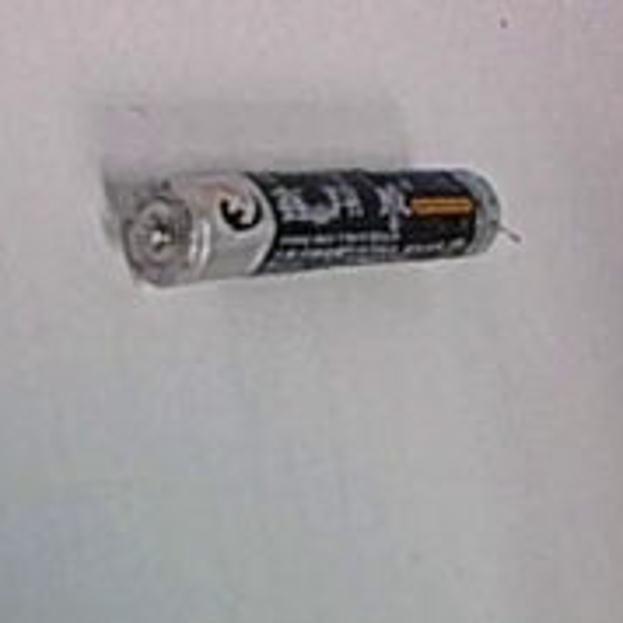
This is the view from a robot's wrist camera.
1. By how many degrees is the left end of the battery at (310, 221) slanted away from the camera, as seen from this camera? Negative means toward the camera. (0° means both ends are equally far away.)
-42
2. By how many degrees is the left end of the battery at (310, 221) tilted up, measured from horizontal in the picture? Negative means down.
-3
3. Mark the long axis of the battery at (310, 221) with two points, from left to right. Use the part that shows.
(122, 234) and (499, 217)
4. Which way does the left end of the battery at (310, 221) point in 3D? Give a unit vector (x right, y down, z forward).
x=-0.75, y=0.09, z=-0.65
